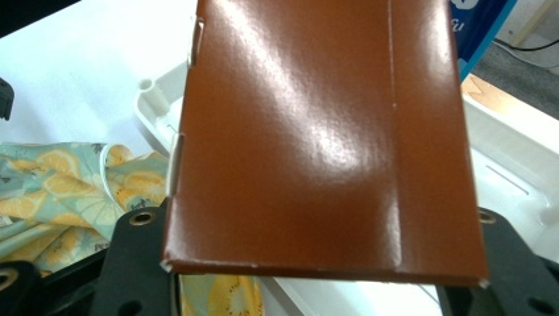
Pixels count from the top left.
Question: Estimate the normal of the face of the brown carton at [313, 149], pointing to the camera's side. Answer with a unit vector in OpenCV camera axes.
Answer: (-0.04, -0.22, -0.97)

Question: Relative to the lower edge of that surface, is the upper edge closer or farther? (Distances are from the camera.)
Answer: farther

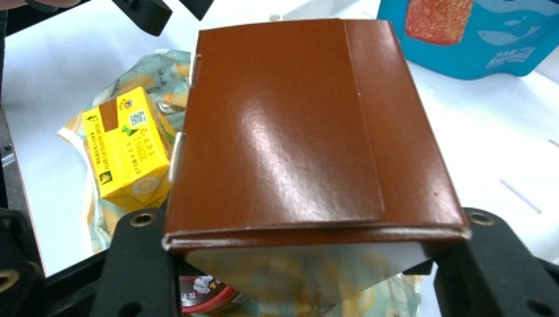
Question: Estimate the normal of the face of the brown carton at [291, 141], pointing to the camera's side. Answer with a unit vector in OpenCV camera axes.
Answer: (-0.06, -0.51, -0.86)

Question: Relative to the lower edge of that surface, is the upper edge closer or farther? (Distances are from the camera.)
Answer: farther

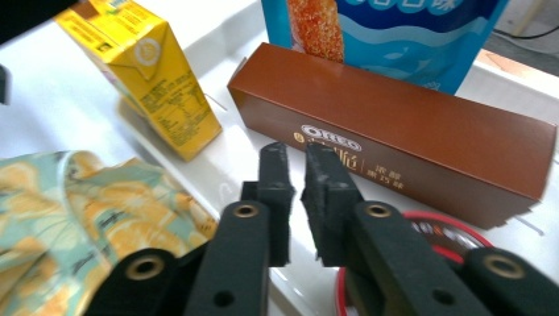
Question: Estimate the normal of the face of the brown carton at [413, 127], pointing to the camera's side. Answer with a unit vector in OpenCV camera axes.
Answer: (-0.16, -0.47, -0.87)

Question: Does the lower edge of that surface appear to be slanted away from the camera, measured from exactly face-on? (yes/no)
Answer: no

